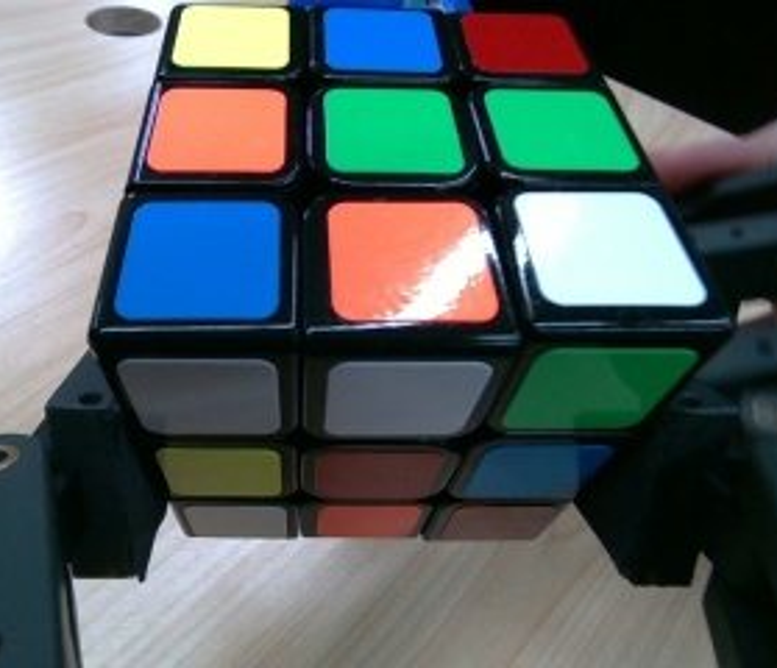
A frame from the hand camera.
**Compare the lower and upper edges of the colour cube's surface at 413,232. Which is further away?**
the upper edge

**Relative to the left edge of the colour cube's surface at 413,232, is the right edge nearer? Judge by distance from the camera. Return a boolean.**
false

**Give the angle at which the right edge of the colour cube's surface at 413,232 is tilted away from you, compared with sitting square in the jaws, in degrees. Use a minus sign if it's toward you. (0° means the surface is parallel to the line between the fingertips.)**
0

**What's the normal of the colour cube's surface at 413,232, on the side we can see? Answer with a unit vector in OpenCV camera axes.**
[0.14, -0.53, -0.84]

